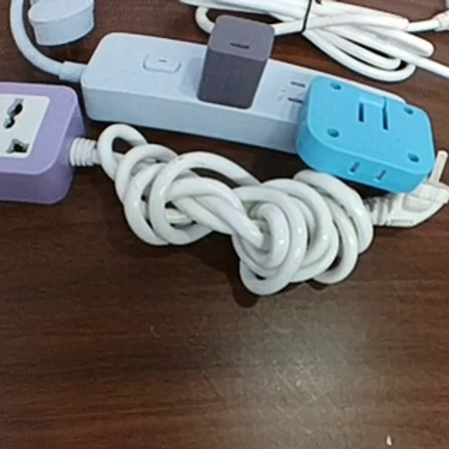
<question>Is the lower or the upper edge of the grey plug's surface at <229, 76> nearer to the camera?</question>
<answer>Upper.</answer>
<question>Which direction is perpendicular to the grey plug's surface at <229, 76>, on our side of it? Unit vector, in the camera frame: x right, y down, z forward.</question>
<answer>(-0.11, 0.85, -0.52)</answer>
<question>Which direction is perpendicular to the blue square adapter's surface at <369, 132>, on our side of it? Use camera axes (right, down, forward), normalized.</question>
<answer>(0.14, -0.57, -0.81)</answer>
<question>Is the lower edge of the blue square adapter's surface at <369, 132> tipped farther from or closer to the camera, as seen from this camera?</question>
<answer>Closer.</answer>
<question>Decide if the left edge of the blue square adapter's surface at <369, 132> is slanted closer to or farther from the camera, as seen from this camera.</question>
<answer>Closer.</answer>
